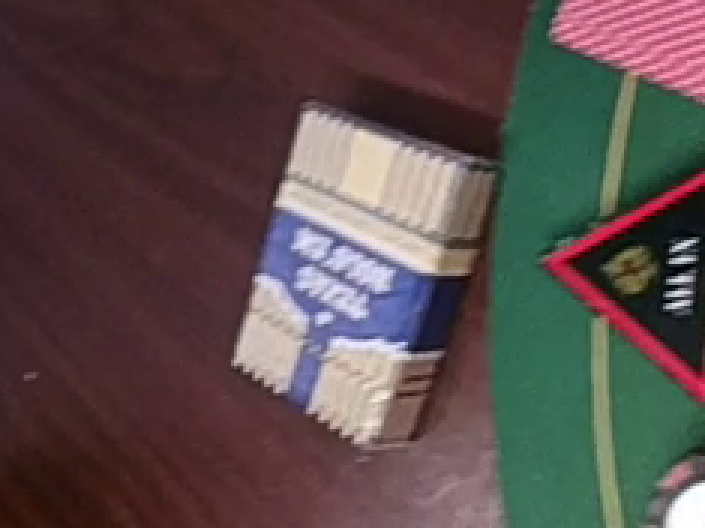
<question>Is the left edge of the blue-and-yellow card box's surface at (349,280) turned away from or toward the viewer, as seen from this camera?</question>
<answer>away from the viewer</answer>
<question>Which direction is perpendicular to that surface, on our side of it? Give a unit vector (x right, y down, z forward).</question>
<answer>[-0.64, -0.01, -0.77]</answer>
